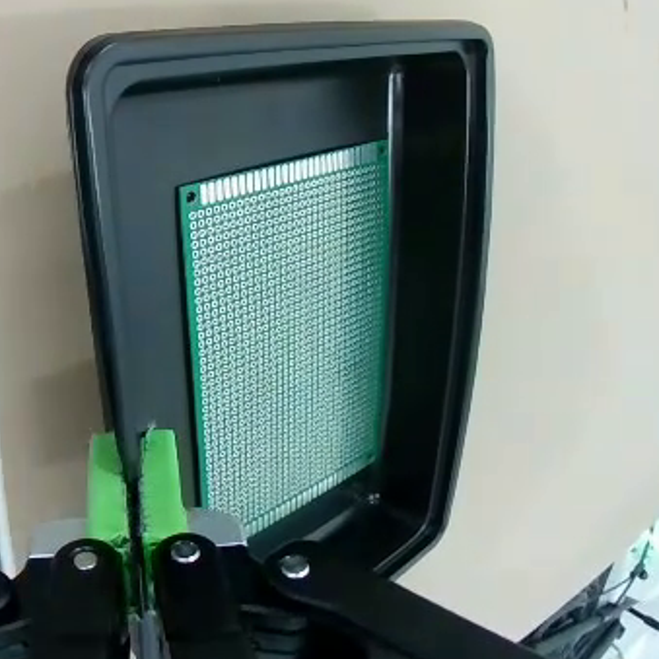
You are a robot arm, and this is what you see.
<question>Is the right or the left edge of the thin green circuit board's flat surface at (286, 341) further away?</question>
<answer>Right.</answer>
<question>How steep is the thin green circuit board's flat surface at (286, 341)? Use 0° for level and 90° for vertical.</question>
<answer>4°.</answer>
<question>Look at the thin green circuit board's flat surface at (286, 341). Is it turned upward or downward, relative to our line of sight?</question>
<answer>Down.</answer>
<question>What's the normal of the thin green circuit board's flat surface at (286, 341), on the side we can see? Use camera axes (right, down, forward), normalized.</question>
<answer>[0.69, 0.33, -0.64]</answer>
